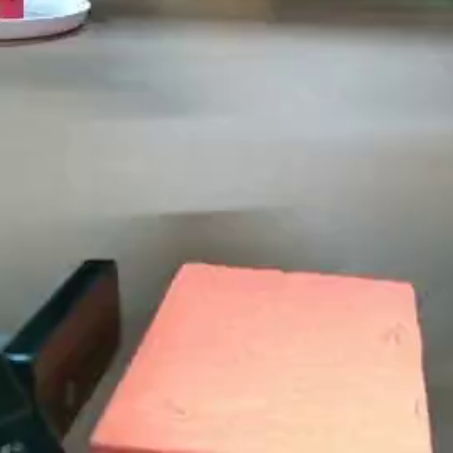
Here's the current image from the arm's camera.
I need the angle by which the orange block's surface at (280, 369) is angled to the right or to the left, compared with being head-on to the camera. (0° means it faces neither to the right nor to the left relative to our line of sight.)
2 deg right
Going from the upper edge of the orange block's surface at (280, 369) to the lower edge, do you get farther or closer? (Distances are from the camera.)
closer
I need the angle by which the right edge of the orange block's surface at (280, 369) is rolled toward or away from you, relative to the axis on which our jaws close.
4 deg away
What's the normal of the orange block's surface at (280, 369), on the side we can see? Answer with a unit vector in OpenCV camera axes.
x=0.00, y=-0.87, z=-0.49
